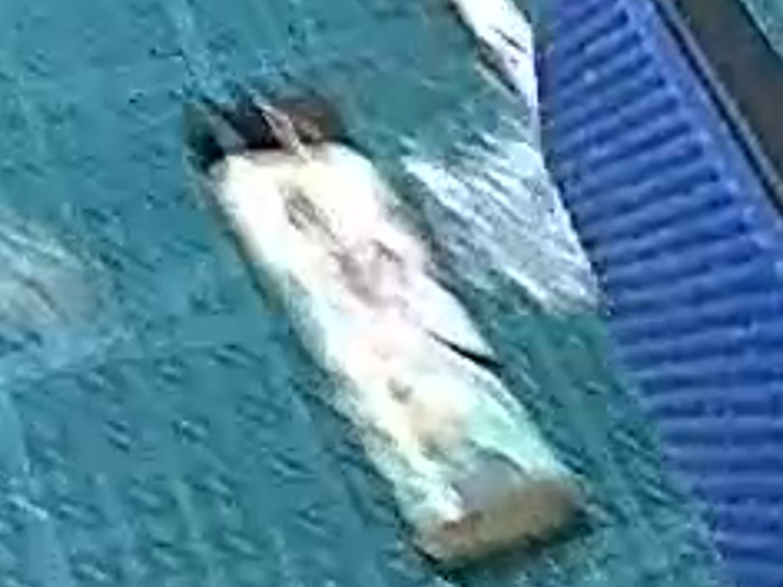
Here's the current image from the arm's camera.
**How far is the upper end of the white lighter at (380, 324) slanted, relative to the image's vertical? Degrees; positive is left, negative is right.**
32

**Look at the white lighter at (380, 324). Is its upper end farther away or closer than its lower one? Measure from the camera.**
Farther away.

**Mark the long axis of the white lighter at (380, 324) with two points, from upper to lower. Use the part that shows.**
(230, 84) and (529, 562)

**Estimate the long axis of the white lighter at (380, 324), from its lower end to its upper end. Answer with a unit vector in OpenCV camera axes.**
x=-0.47, y=-0.75, z=0.46

